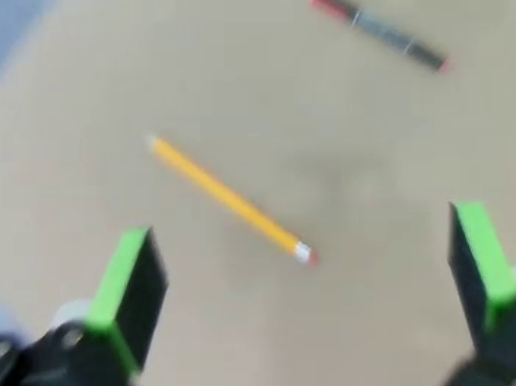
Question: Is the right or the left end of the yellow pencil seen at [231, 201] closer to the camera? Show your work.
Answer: Ends: left [148, 138]; right [317, 261]
Axis, right to left (right, down, forward): x=-0.80, y=-0.57, z=0.18
Result: right

